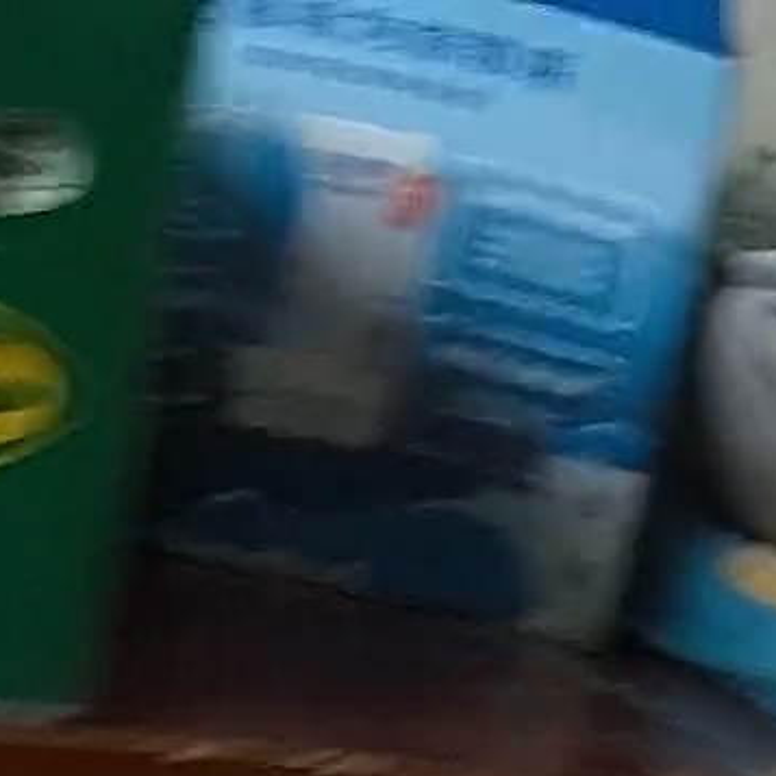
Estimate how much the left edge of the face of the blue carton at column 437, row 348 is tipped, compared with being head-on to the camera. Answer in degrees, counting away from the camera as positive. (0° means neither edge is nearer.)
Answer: -4
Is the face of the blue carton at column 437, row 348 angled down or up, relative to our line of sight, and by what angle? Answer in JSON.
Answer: {"direction": "up", "degrees": 2}
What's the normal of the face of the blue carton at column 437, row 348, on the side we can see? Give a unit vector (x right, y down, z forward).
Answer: (0.05, 0.00, -1.00)
